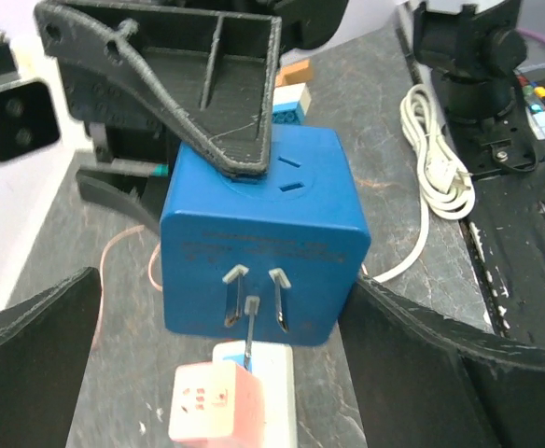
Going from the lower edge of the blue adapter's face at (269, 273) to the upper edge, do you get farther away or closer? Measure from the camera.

Closer.

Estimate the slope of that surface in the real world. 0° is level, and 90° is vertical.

77 degrees.

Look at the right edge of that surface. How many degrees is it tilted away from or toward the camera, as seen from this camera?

1 degree away from the camera.

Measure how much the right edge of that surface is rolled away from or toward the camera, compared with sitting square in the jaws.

5 degrees toward the camera.

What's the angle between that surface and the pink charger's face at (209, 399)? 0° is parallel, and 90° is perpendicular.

77 degrees.

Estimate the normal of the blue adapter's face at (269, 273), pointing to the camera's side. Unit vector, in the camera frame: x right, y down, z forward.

(0.02, 0.60, -0.80)

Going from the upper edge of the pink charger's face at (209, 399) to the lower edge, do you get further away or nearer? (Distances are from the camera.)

Nearer.

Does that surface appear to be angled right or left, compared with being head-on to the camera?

Left.

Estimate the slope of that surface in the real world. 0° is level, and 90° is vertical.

1 degree.

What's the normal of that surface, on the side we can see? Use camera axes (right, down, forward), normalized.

(-0.38, -0.58, -0.72)

